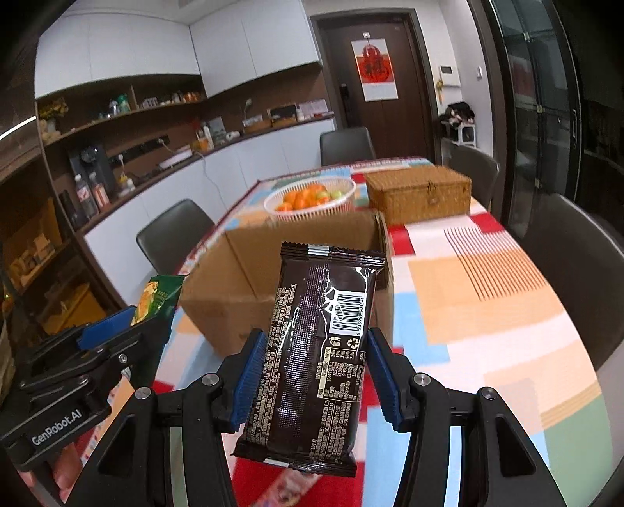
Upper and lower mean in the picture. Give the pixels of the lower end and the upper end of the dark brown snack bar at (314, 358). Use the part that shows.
(294, 470) and (331, 244)
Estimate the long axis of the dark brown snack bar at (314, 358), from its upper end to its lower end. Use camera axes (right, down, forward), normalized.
x=-0.17, y=0.87, z=-0.46
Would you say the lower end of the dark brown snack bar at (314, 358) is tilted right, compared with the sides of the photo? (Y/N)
N
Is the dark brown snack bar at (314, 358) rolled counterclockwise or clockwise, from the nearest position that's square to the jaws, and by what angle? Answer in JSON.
{"direction": "clockwise", "degrees": 12}
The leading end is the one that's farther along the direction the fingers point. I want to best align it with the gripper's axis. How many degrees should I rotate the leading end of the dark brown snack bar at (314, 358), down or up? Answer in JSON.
{"turn": "down", "degrees": 51}
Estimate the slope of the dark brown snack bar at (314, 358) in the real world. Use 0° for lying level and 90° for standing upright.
25 degrees.
